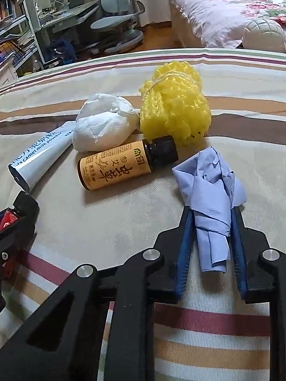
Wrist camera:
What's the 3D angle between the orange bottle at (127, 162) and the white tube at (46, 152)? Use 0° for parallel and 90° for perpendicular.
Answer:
58 degrees.
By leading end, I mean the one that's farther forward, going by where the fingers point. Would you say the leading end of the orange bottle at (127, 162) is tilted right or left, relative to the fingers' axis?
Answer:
Right.
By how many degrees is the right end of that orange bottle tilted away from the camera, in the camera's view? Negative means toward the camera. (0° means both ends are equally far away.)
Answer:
-6
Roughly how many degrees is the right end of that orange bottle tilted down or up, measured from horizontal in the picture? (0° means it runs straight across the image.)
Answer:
Up by 16 degrees.
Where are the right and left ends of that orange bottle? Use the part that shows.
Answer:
(177, 148) and (78, 176)
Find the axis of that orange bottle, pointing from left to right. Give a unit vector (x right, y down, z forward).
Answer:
[0.96, -0.28, -0.07]
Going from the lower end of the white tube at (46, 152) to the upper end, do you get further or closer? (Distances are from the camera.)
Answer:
Further.
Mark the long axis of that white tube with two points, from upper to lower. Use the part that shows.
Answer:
(76, 123) and (18, 184)
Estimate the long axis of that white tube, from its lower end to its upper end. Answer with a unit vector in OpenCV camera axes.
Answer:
[0.38, -0.72, 0.58]
